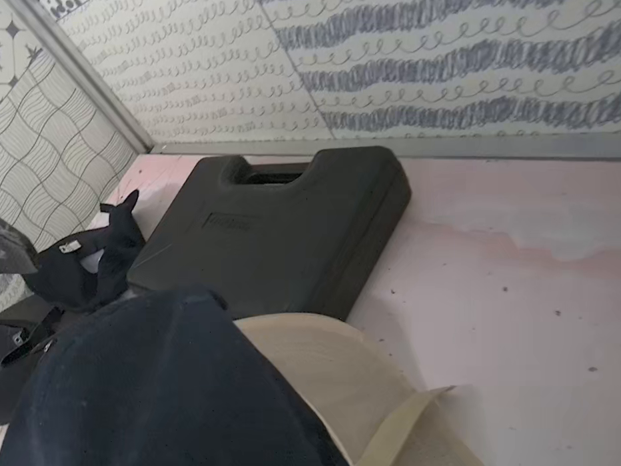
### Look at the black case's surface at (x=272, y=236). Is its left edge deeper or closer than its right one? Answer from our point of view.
Deeper

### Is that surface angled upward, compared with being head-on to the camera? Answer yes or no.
Yes

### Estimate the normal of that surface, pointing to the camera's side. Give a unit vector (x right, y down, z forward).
[-0.40, -0.60, -0.70]

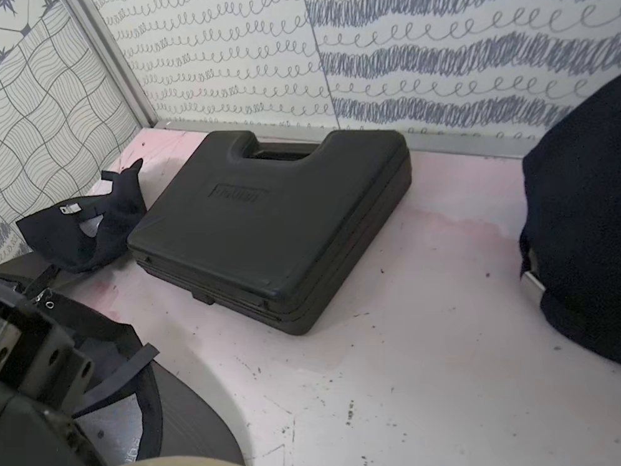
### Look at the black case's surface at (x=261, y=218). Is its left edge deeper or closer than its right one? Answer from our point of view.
Deeper

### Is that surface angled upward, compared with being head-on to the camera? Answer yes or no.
Yes

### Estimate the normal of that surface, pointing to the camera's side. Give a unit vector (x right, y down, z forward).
[-0.27, -0.65, -0.71]

